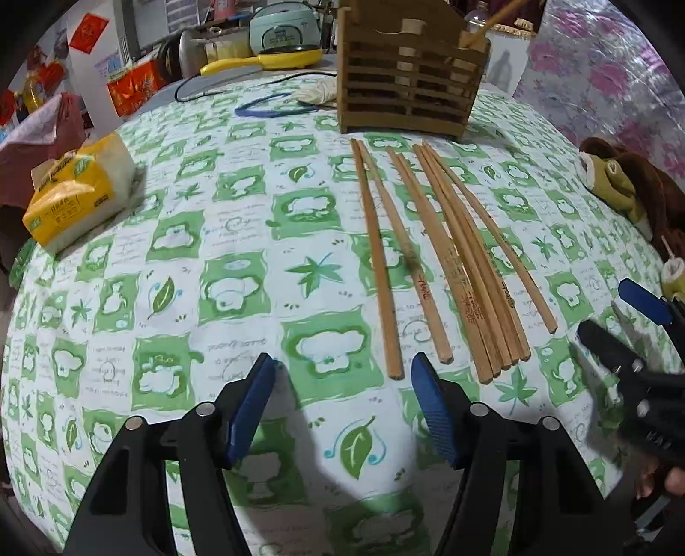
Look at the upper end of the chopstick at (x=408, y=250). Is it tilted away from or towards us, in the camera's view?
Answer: away
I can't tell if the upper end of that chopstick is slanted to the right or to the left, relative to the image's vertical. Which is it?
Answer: left
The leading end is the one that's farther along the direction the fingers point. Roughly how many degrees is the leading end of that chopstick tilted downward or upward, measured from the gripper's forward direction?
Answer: 46 degrees up
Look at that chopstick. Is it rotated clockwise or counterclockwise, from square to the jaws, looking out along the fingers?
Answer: CCW
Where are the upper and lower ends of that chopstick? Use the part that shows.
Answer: (x=359, y=141) and (x=447, y=364)
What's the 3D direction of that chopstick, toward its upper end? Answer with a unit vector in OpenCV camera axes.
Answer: (-0.18, -0.84, 0.51)
